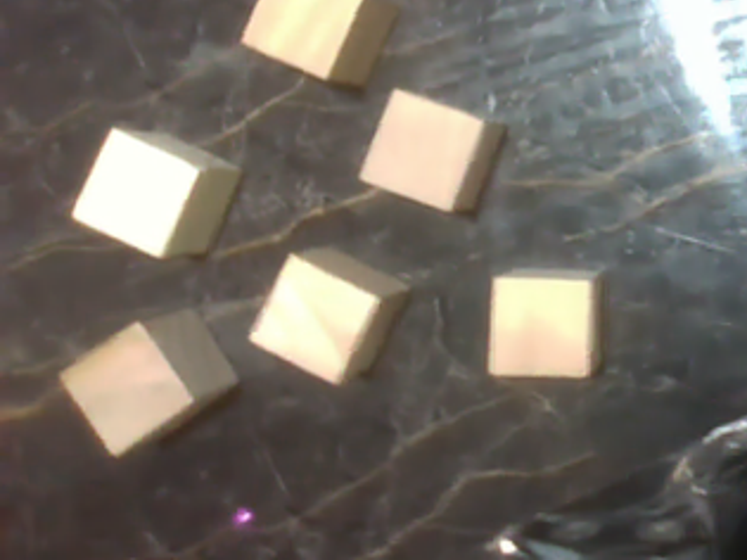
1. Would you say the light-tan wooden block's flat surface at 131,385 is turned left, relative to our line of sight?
Yes
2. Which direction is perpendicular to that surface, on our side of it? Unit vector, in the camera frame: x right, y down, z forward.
(-0.28, 0.11, -0.96)
